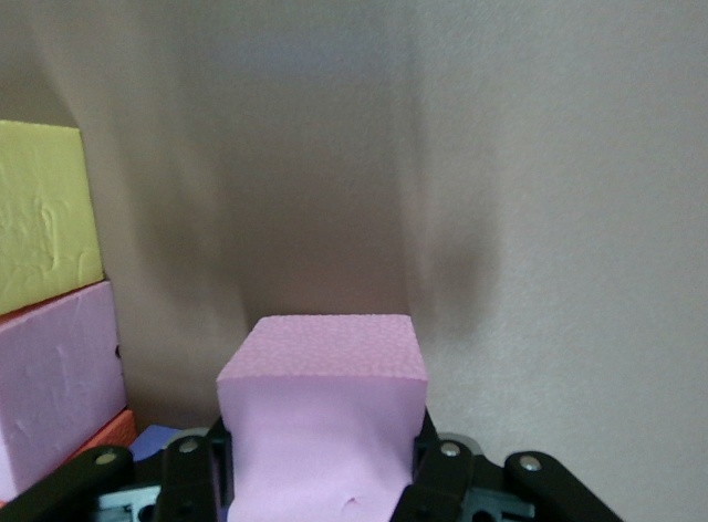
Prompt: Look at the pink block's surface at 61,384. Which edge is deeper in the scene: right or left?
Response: the right edge

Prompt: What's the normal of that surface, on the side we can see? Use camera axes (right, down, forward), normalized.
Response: [0.99, 0.01, -0.15]

